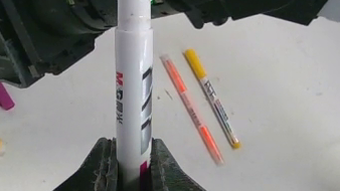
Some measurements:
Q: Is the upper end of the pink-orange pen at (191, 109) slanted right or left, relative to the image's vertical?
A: Left.
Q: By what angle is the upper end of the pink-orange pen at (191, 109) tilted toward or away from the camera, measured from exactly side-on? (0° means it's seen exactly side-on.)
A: Away from the camera by 6°.
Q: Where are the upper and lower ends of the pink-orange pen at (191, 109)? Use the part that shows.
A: (163, 54) and (220, 164)
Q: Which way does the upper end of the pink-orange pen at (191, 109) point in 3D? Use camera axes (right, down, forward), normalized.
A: [-0.45, -0.88, 0.16]
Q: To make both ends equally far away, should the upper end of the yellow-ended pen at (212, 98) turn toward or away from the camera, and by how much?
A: Turn it toward the camera by 6°.
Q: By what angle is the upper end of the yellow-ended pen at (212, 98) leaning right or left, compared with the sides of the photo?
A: Left by 27°.
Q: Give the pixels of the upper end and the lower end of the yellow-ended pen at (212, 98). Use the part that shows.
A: (188, 49) and (238, 148)
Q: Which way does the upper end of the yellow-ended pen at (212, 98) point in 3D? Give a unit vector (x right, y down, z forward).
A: [-0.43, -0.89, 0.16]
